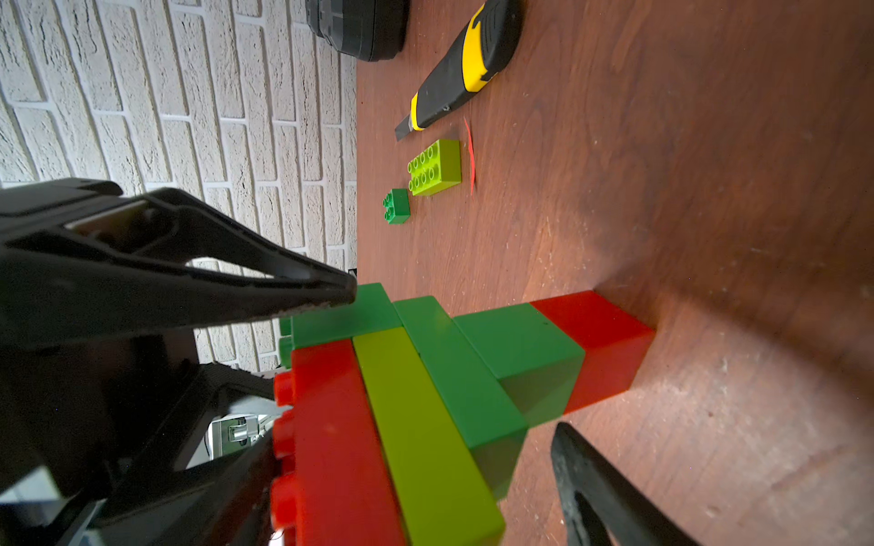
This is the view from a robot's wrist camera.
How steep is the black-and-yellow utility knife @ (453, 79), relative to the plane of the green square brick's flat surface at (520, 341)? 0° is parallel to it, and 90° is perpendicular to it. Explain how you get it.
Ends: upper (523, 8); lower (396, 138)
Axis, lower to upper (right, down, forward): [0.45, 0.06, -0.89]
Other normal: [0.08, -0.90, -0.43]
Result: 22°
